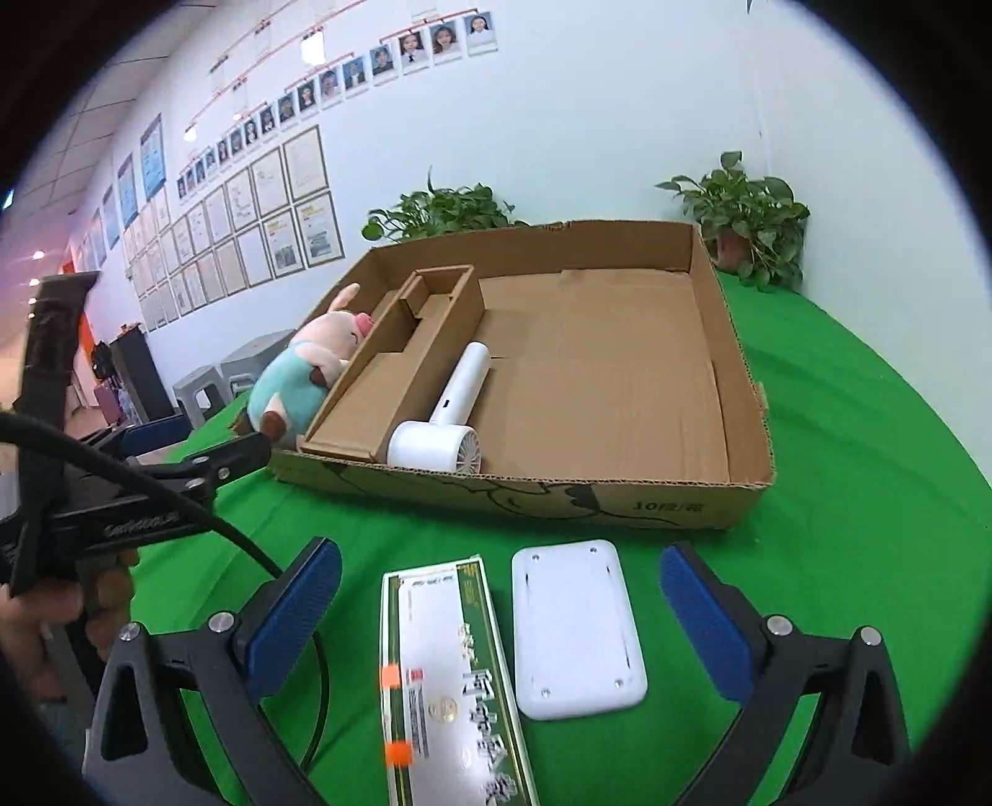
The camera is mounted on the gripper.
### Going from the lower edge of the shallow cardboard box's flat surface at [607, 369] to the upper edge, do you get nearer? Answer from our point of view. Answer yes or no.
no

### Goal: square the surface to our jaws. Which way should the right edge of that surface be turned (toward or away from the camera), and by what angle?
turn it away from the camera by 13 deg

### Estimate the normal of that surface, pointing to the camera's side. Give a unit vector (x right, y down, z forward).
x=-0.23, y=-0.64, z=-0.73

